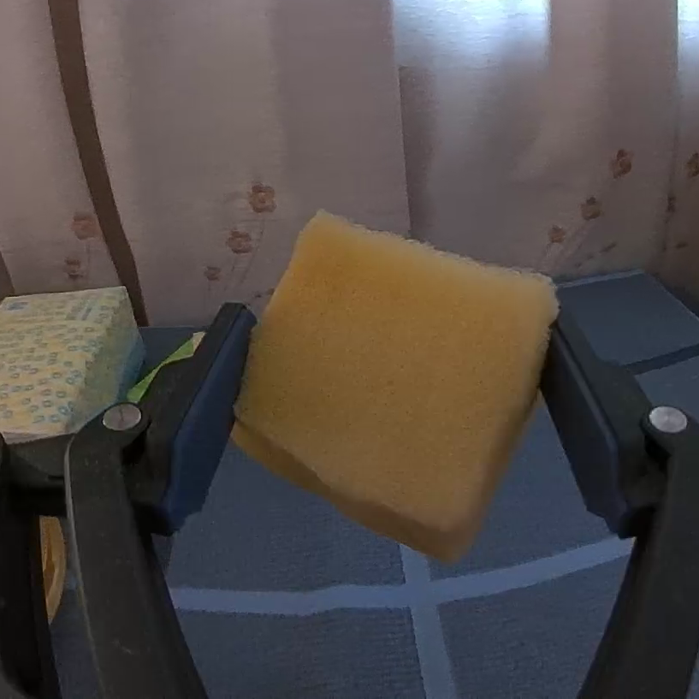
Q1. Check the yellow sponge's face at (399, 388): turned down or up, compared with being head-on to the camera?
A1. up

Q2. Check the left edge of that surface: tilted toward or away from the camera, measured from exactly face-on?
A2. away

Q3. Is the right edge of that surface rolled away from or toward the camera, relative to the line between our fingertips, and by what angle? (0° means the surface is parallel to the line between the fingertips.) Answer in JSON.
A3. {"direction": "toward", "degrees": 12}

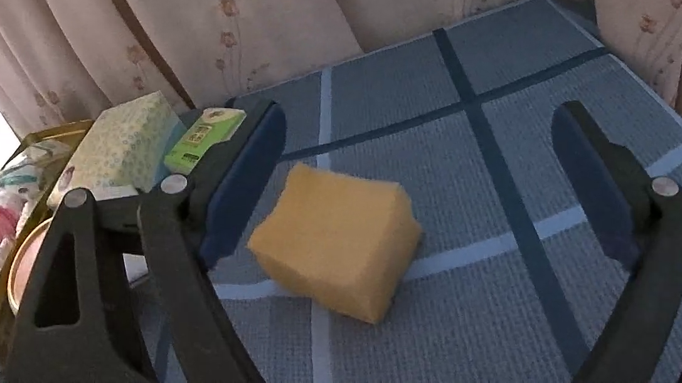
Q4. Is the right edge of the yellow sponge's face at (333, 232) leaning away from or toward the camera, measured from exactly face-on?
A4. toward

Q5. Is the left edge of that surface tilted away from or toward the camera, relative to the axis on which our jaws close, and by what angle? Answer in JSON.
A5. {"direction": "away", "degrees": 17}

